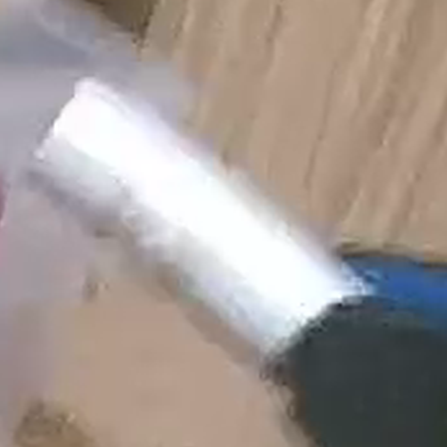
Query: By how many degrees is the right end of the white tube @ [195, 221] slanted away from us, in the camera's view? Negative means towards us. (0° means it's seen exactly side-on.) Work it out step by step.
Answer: Ends: right [325, 335]; left [60, 113]
Axis, left to right (right, down, forward): x=0.79, y=0.61, z=-0.08
Result: -6
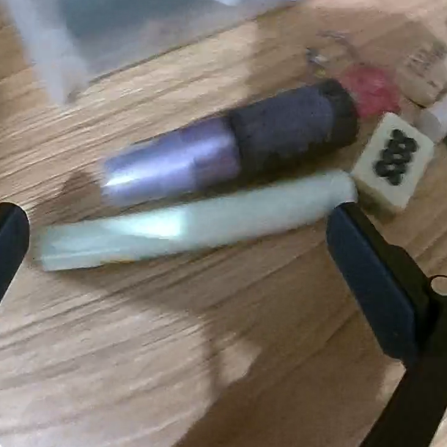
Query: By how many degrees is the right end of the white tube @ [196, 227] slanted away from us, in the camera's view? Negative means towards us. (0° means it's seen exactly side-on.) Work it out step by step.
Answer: Ends: right [354, 185]; left [33, 252]
Axis, left to right (right, down, forward): x=0.97, y=-0.22, z=0.09
Result: 1
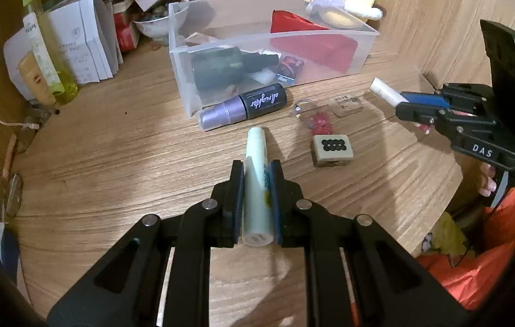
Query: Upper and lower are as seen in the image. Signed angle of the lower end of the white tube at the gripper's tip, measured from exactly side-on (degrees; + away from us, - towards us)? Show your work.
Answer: Ends: lower [257, 246]; upper [256, 127]
Axis, upper to lower (right, down, forward): x=0.01, y=0.70, z=-0.71
Result: -43
